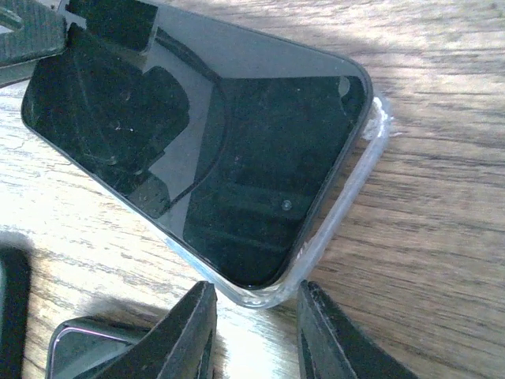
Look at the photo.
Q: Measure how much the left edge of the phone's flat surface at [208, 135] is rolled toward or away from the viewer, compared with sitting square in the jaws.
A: Away by 24°.
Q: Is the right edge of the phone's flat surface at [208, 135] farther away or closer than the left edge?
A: Closer.
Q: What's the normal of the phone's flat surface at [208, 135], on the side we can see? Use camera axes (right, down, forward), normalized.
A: (-0.41, -0.06, -0.91)
